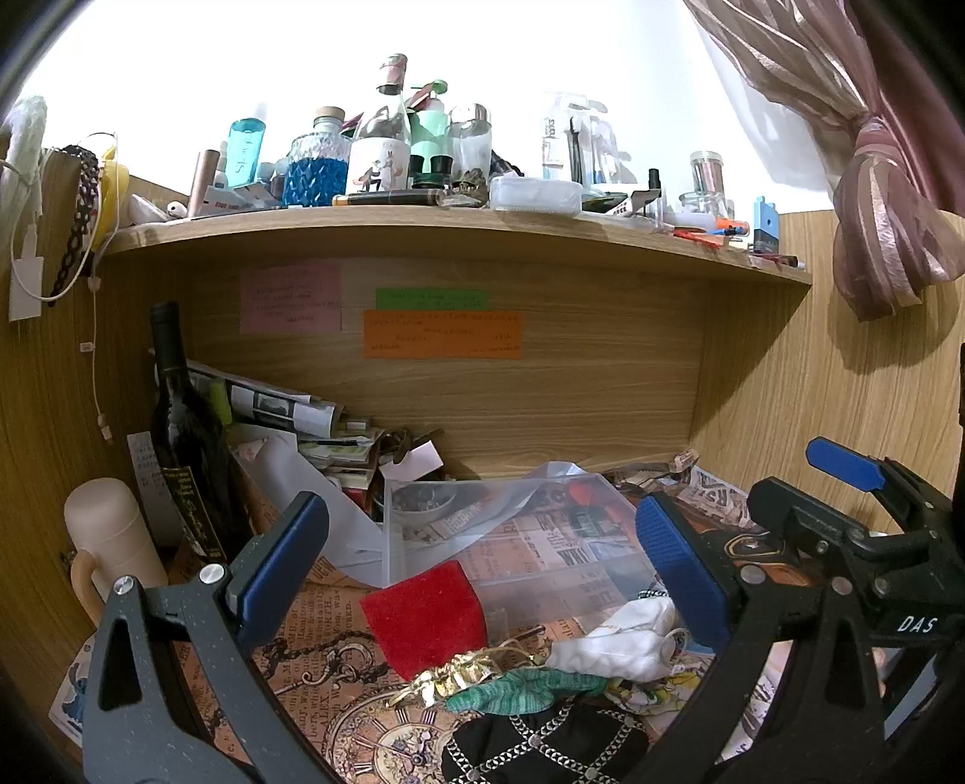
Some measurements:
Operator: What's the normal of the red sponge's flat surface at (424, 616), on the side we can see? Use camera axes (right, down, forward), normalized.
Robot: [0.07, -0.55, -0.83]
